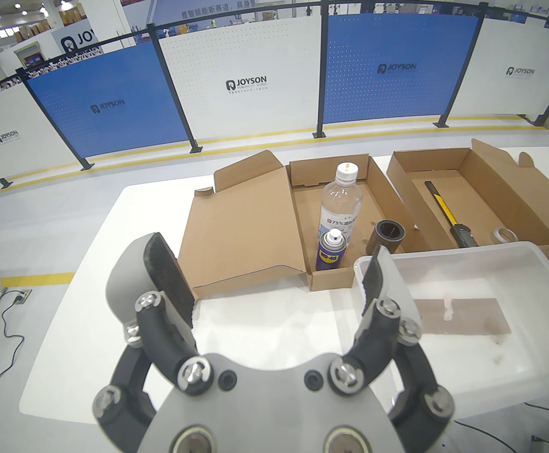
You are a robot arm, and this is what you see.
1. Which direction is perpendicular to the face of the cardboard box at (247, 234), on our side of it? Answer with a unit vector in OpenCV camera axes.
(-0.33, -0.61, -0.72)
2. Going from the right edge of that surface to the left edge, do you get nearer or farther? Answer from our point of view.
farther
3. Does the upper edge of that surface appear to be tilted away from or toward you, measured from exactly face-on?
away
